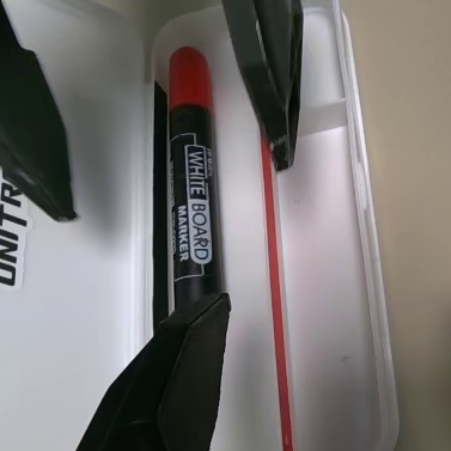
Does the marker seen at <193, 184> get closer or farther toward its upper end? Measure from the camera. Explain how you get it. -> Ends: upper <188, 47>; lower <199, 307>
Axis, lower to upper (right, down, forward): (-0.04, -0.92, 0.38)
Result: farther
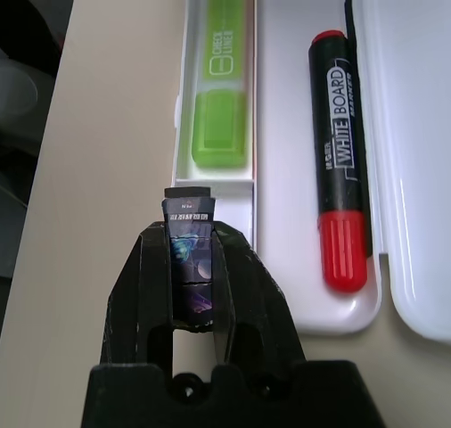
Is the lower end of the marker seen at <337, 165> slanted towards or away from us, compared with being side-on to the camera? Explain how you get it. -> Ends: lower <344, 291>; upper <327, 31>
Axis, upper to lower (right, down, forward): (-0.02, 0.97, -0.26)
Result: towards us
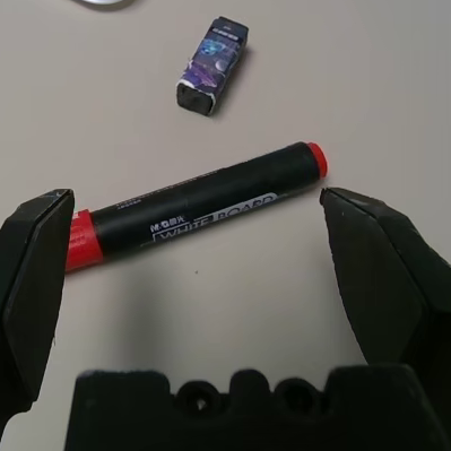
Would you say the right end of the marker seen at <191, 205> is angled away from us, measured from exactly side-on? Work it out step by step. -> Ends: right <325, 158>; left <60, 252>
Axis, left to right (right, down, forward): (0.91, -0.34, 0.23)
Result: yes
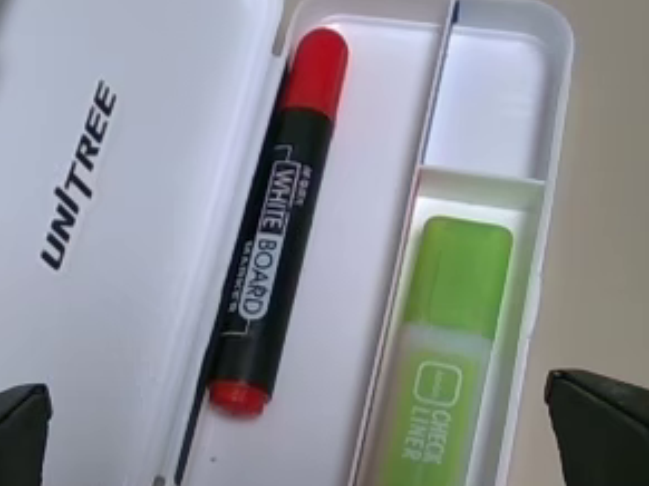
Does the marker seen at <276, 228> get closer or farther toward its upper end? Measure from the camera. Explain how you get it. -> Ends: upper <327, 29>; lower <228, 413>
Axis, lower to upper (right, down, forward): (0.20, -0.87, 0.44)
Result: farther
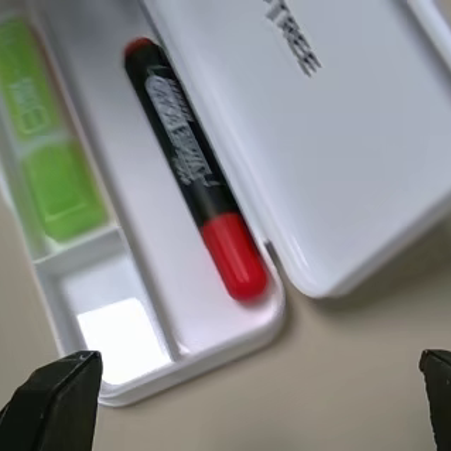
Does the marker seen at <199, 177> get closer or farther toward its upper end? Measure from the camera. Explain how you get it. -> Ends: upper <137, 39>; lower <254, 299>
Axis, lower to upper (right, down, forward): (-0.38, -0.83, 0.41)
Result: farther
